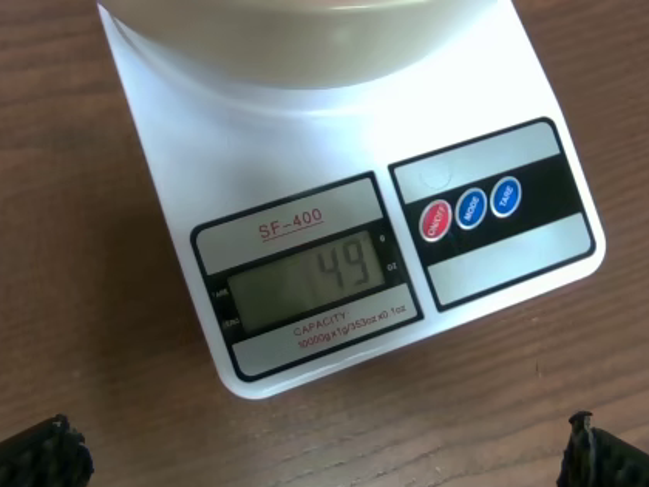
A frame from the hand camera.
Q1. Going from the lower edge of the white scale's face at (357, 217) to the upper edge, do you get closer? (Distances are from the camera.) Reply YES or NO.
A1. NO

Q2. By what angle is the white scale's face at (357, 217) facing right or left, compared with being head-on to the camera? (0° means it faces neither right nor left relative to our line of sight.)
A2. 11° right

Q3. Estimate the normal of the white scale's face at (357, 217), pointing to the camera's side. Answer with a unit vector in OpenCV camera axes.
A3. x=0.13, y=-0.11, z=-0.99

